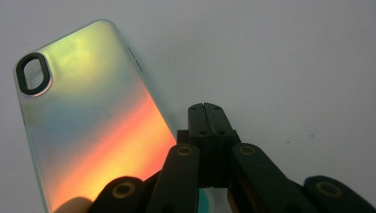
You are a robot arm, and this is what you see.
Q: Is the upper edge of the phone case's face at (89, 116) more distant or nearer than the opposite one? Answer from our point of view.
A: more distant
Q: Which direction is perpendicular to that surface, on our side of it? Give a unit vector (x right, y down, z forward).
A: x=-0.05, y=-0.35, z=-0.94
